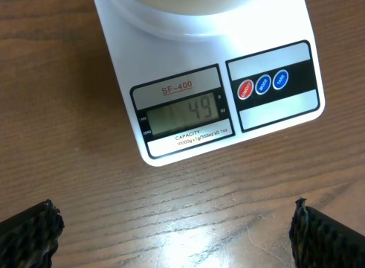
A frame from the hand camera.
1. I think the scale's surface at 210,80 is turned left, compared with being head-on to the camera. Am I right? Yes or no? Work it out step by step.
Normal (right, down, forward): x=0.14, y=0.11, z=-0.98
Result: no
